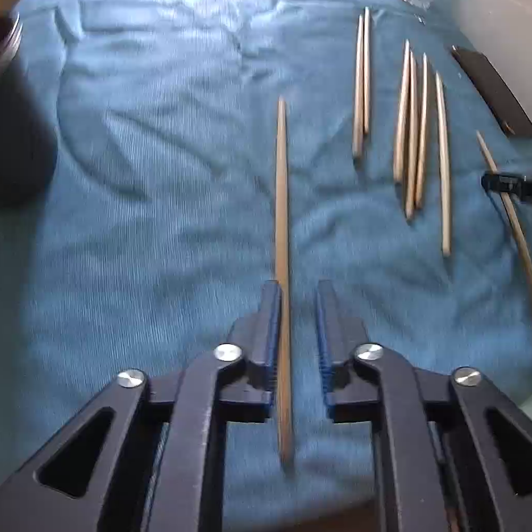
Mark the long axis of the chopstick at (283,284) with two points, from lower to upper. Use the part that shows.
(288,467) and (282,97)
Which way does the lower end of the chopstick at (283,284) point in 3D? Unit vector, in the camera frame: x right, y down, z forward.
[-0.01, 0.95, -0.30]
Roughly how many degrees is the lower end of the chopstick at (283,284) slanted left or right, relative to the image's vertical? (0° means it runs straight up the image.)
1 deg right
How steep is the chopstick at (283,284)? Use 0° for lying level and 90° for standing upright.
1 deg
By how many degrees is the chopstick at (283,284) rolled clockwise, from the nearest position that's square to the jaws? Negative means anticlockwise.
-2
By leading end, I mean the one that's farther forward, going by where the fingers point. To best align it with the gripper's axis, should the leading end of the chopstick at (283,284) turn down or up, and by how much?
Turn it 47 deg down
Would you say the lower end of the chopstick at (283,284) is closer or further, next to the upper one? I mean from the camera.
Closer
